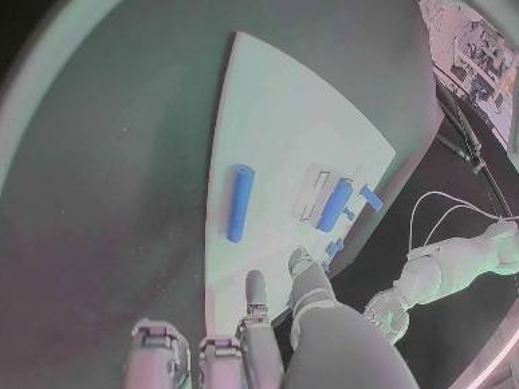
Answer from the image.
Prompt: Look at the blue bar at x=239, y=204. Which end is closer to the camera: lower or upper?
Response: The upper end.

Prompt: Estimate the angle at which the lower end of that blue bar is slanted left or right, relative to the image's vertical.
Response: Left by 9 degrees.

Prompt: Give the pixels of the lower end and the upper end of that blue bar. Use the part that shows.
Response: x=233, y=242 and x=246, y=166

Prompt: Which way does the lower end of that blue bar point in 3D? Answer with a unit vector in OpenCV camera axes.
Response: [-0.24, 0.87, 0.44]

